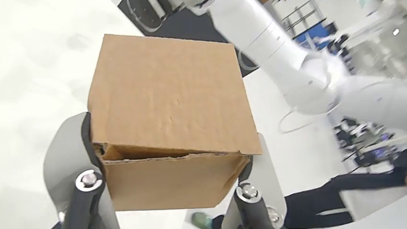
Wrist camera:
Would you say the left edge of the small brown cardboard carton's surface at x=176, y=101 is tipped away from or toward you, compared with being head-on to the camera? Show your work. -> Normal (right, down, forward): [0.21, -0.57, -0.79]
Result: Toward
